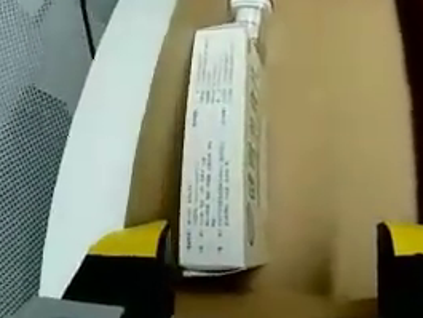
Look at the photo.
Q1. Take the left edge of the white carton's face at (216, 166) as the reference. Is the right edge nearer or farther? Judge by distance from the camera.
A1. Nearer.

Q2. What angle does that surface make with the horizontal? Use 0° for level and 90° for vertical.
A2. 4 degrees.

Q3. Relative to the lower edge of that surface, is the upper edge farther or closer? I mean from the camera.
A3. Farther.

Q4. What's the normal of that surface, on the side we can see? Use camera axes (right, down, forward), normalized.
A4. x=-0.23, y=-0.27, z=-0.94

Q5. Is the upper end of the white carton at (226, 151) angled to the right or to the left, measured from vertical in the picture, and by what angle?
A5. 3 degrees to the right.

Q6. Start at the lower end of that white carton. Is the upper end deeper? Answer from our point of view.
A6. Yes.

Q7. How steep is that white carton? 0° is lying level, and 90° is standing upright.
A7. 0 degrees.

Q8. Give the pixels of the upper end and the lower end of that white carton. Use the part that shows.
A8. (235, 25) and (220, 275)

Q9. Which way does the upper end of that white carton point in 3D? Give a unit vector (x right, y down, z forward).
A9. x=0.08, y=-0.96, z=0.26

